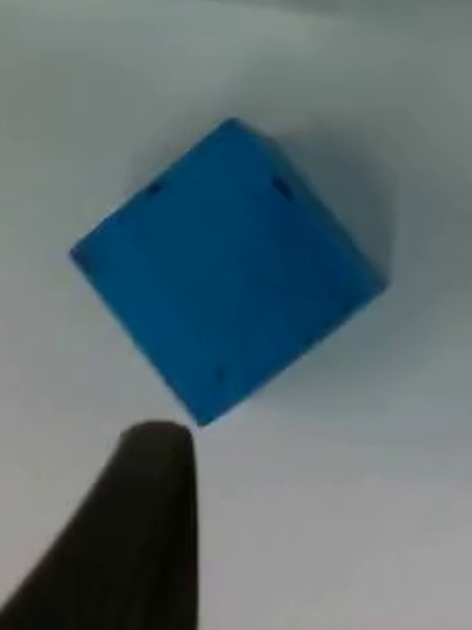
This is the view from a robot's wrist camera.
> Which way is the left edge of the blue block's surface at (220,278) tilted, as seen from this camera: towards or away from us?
away from us
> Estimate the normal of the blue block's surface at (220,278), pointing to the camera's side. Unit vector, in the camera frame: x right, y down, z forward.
(-0.19, 0.05, -0.98)
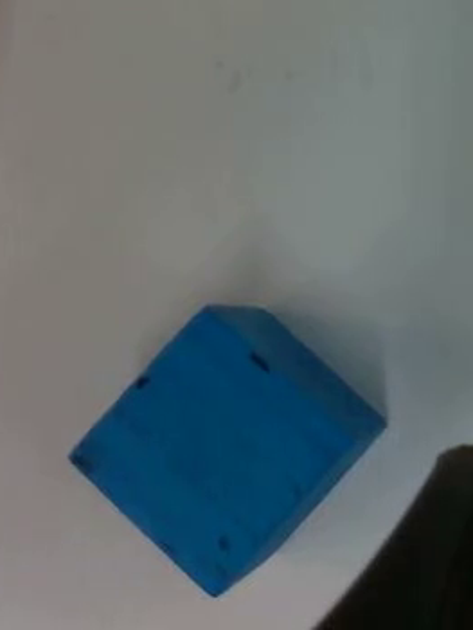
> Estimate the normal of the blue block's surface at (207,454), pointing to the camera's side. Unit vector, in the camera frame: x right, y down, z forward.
(-0.31, -0.02, -0.95)
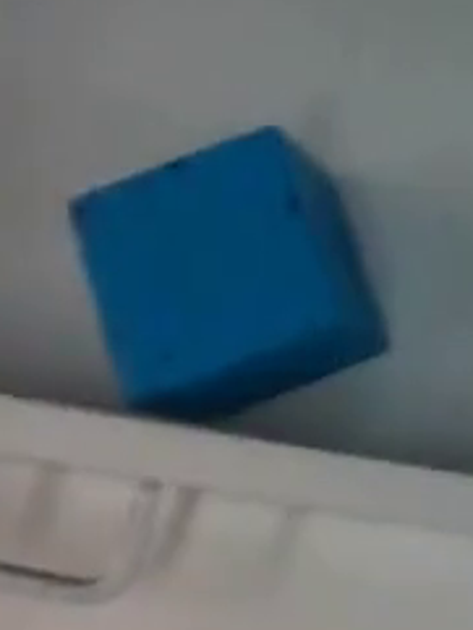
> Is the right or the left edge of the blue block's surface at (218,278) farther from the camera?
the left edge
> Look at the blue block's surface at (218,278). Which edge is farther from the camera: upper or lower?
the upper edge
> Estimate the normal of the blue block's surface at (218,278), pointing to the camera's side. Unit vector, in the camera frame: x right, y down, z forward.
(-0.32, -0.27, -0.91)
